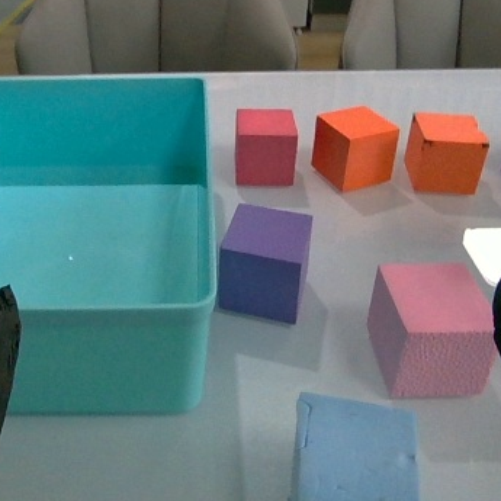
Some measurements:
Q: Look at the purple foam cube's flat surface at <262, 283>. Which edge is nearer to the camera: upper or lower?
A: Upper
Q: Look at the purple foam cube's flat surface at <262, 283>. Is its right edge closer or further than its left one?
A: Closer
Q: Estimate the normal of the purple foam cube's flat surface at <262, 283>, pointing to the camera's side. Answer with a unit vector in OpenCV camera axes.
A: (-0.20, 0.64, -0.74)
